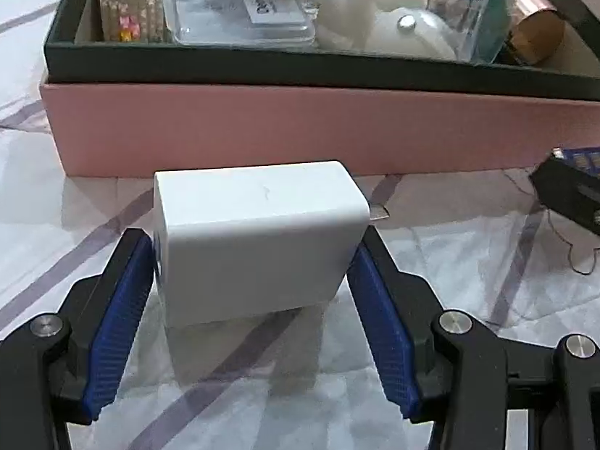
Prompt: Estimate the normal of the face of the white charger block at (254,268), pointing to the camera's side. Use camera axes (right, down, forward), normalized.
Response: x=0.31, y=0.75, z=-0.59

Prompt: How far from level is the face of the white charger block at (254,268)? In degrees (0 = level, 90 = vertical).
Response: 79°

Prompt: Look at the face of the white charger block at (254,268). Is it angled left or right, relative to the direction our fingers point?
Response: right

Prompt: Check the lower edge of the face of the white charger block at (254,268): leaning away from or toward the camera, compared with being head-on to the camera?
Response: away

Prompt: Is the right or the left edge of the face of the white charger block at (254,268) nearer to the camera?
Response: left

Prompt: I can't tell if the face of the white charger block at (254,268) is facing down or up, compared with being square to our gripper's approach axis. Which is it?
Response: down

